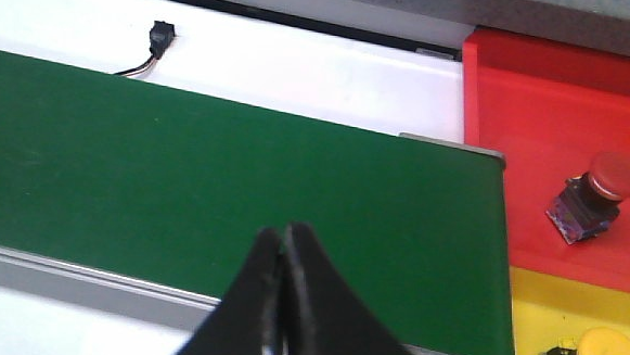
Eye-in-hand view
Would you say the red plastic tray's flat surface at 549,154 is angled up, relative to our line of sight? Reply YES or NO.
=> YES
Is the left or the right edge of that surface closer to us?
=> Left
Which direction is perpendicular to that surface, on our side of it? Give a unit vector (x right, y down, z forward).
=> [0.14, -0.54, -0.83]
